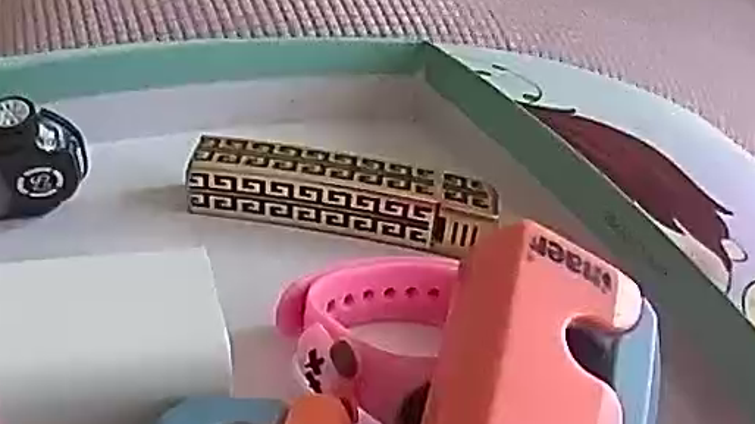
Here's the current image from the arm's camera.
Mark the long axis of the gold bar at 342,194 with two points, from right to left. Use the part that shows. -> 497,229 and 185,170
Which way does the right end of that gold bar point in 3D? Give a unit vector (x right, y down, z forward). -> (0.98, 0.18, -0.02)
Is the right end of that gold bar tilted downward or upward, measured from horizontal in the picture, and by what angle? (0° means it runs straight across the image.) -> downward by 11°
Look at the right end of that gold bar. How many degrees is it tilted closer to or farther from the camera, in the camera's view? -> closer to the camera by 3°
